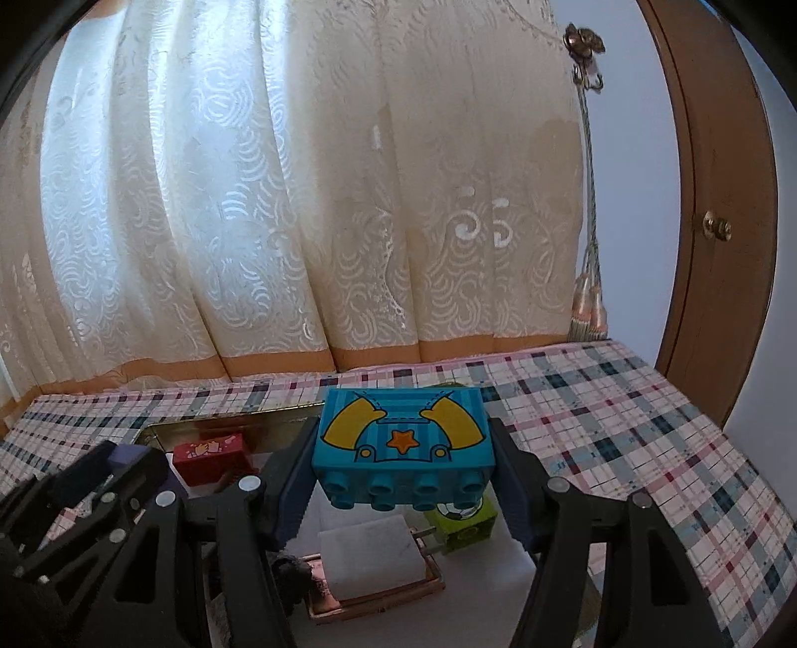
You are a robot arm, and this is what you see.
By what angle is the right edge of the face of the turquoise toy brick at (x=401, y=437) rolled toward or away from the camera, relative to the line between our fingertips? toward the camera by 2 degrees
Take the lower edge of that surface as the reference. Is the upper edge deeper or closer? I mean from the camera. deeper
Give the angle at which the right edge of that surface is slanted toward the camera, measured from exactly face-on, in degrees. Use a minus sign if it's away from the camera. 2
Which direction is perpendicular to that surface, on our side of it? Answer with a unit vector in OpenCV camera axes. [-0.04, -0.83, -0.55]
